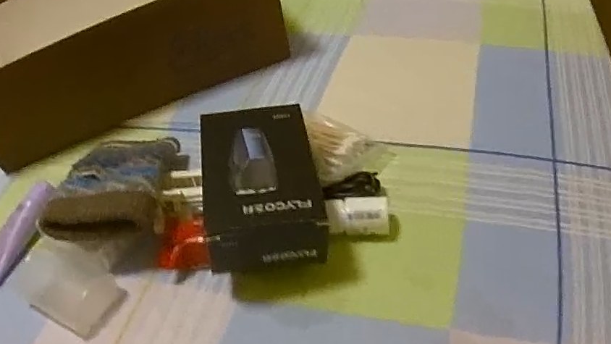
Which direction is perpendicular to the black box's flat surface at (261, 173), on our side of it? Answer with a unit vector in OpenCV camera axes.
(-0.03, -0.72, -0.69)
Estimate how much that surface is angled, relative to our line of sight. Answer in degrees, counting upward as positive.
46
